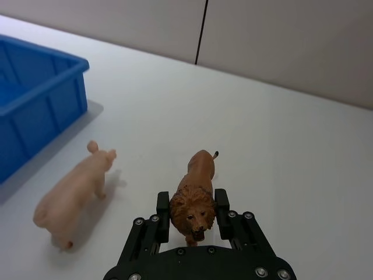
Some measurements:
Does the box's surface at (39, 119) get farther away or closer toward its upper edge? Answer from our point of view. closer
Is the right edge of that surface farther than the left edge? yep
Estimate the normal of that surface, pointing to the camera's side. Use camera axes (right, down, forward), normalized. [0.93, 0.36, -0.05]
